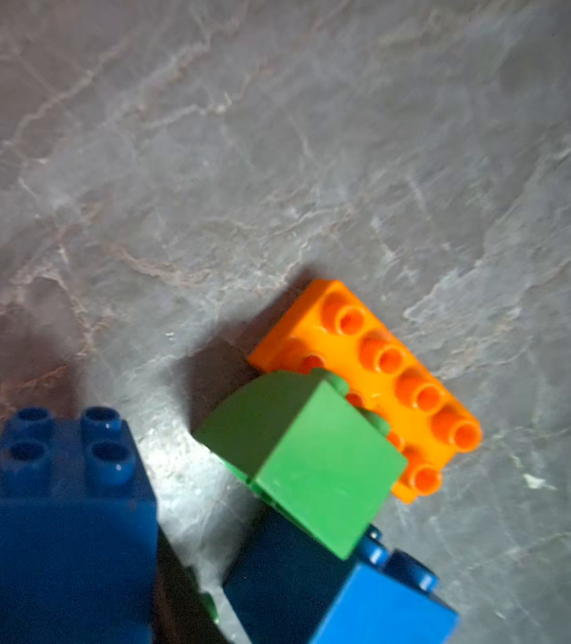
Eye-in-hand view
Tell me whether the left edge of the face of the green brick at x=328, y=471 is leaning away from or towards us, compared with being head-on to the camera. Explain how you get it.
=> Normal (right, down, forward): (0.61, 0.02, -0.79)
Result: Towards.
